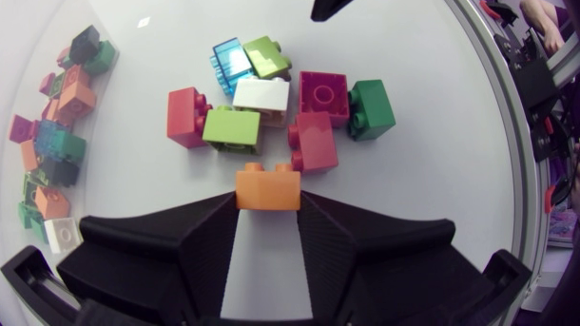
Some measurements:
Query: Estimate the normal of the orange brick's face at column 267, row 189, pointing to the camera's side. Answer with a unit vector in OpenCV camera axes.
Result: (0.07, -0.07, -0.99)
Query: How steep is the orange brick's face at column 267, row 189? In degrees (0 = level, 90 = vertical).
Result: 6 degrees
